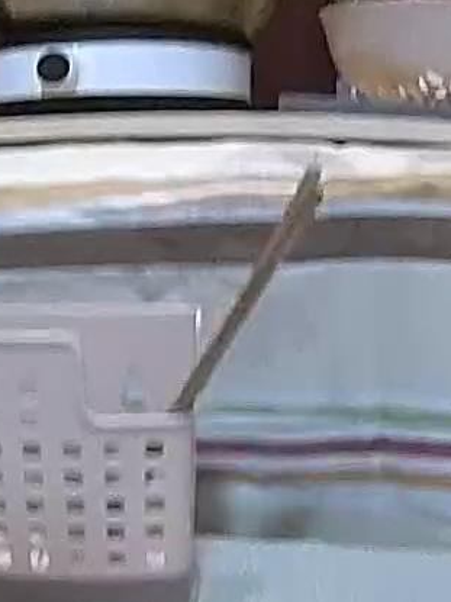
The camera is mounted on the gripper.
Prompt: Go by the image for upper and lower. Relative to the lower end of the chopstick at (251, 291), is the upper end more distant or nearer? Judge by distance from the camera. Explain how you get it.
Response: Ends: upper (324, 169); lower (177, 412)
Axis, lower to upper (right, down, forward): (0.43, -0.73, -0.54)
Result: nearer

